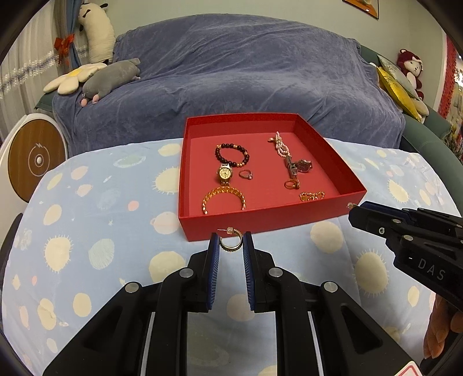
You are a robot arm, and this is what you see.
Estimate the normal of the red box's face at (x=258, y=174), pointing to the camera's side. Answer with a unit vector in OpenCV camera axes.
(0.00, -0.69, -0.73)
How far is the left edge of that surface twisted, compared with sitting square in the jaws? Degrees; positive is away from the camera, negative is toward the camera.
0
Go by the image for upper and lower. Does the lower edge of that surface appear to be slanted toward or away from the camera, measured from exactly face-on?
toward
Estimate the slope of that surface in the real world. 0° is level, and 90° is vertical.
0 deg
